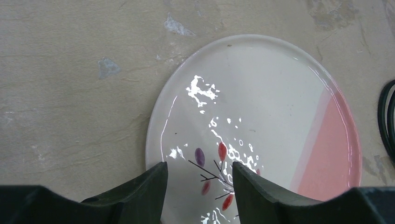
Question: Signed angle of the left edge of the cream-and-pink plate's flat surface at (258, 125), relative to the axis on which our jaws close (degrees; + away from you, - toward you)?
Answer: -17

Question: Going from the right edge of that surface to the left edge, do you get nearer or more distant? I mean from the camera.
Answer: Nearer

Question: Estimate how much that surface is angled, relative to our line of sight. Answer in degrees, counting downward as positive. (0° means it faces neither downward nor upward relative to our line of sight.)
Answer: -5

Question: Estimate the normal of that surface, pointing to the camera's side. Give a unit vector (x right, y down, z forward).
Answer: [0.28, -0.14, -0.95]

